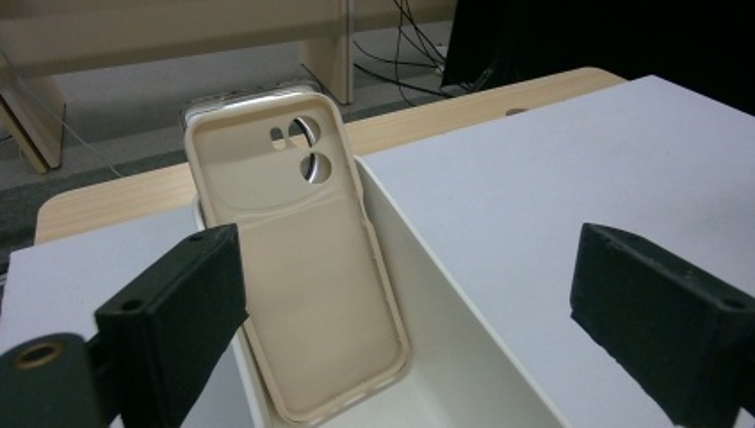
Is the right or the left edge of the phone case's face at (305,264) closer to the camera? left
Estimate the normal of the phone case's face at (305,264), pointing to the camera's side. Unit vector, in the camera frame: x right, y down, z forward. (0.37, -0.02, -0.93)
